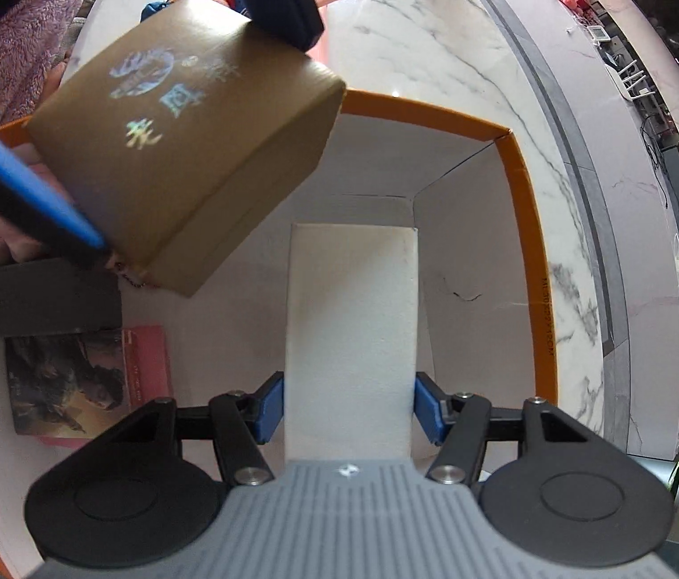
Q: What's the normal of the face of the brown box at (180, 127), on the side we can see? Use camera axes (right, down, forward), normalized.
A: (0.32, 0.04, -0.95)
